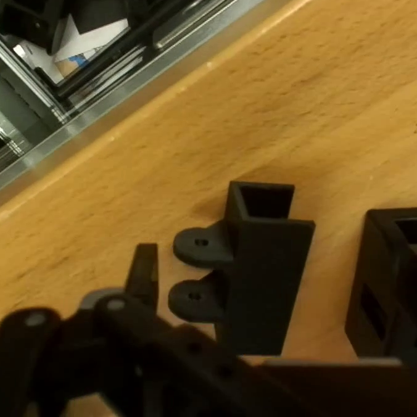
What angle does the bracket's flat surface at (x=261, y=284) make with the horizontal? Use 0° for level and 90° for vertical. 1°.
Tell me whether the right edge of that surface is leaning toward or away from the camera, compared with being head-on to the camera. Away.
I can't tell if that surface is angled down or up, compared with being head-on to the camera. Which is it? Down.
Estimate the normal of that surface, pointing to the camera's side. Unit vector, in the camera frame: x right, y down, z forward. x=0.08, y=0.48, z=-0.87
